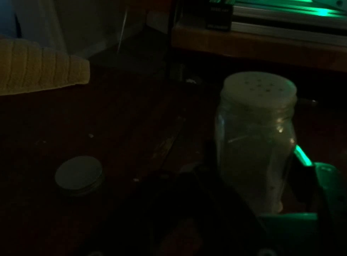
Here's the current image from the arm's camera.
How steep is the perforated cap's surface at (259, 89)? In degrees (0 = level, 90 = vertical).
5°.
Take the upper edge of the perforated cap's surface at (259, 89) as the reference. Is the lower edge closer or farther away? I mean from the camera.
Closer.
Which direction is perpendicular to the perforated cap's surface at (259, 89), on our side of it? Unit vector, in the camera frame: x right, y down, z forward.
[-0.03, -0.82, -0.58]
